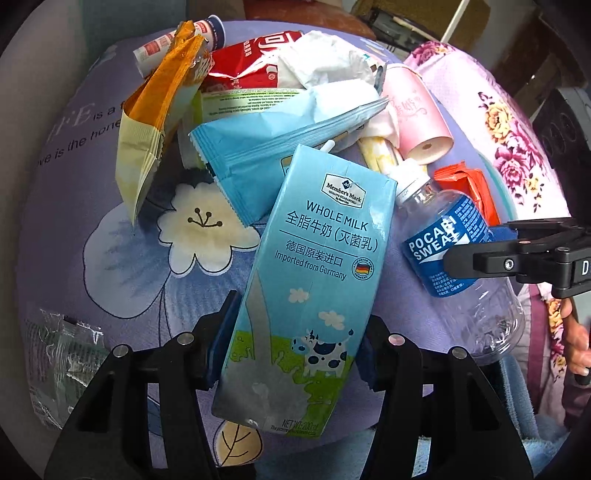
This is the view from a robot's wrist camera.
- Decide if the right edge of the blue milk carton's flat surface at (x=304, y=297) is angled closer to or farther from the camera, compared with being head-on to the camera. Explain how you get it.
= Normal (right, down, forward): (0.12, -0.15, -0.98)
Result: Farther.
